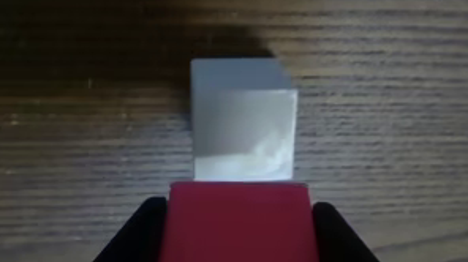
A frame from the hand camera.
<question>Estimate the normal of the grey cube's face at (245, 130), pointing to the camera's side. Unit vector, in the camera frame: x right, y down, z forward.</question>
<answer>x=0.06, y=0.38, z=-0.92</answer>
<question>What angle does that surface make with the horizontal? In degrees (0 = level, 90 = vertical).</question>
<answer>4 degrees</answer>
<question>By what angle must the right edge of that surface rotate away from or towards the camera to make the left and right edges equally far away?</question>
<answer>Turn it towards the camera by 5 degrees</answer>
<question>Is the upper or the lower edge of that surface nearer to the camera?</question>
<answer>Upper</answer>
